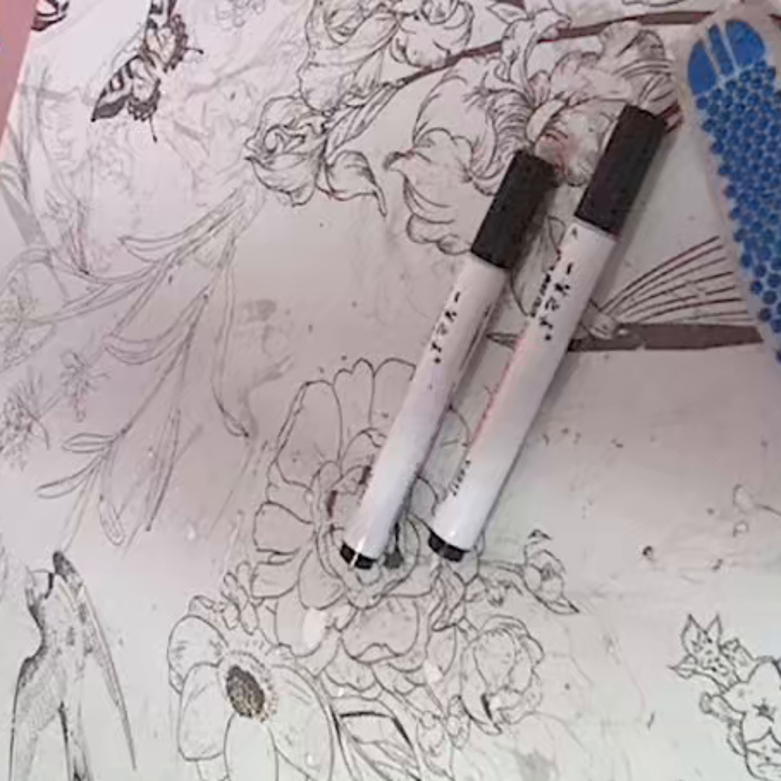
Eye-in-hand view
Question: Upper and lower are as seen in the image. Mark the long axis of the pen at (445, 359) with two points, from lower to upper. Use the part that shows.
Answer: (352, 565) and (537, 155)

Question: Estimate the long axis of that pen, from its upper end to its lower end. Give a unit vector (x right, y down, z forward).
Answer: (-0.42, 0.88, 0.23)

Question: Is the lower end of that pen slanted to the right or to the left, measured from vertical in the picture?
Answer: To the left.

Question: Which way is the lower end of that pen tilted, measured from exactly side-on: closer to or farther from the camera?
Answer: Farther from the camera.

